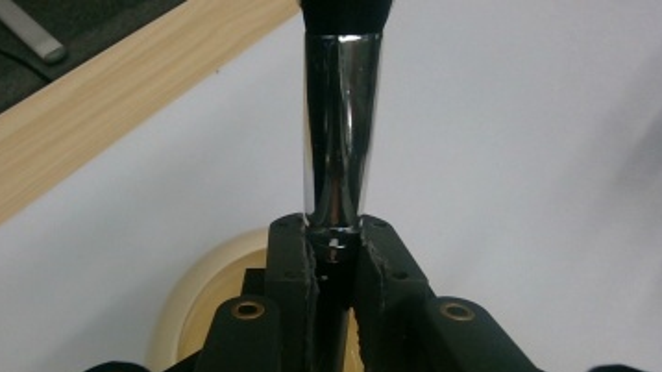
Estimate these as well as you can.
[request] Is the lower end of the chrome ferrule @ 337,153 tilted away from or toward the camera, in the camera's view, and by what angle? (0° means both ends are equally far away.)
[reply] 18° away from the camera
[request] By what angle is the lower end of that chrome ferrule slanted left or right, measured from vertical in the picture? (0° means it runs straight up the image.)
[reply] 3° left
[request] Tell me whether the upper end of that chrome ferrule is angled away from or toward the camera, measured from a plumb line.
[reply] away from the camera
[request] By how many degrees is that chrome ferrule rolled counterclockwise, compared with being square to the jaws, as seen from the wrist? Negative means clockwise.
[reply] -1
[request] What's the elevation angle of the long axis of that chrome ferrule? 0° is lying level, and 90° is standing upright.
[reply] 51°
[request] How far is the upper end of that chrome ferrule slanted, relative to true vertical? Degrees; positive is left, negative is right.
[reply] 17
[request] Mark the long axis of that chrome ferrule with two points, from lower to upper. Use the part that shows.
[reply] 330,262 and 344,33
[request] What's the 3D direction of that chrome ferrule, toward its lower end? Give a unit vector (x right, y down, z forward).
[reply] x=-0.05, y=0.93, z=0.36
